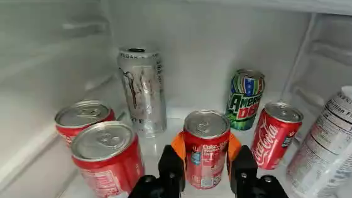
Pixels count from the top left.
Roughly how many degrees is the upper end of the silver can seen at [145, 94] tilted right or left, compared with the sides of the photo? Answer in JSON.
{"direction": "left", "degrees": 10}
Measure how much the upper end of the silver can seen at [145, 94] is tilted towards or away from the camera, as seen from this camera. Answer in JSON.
{"direction": "towards", "degrees": 26}
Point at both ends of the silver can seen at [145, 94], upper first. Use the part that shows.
[137, 47] and [152, 136]
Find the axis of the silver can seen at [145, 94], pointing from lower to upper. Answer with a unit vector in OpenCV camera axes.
[-0.03, -0.89, -0.45]
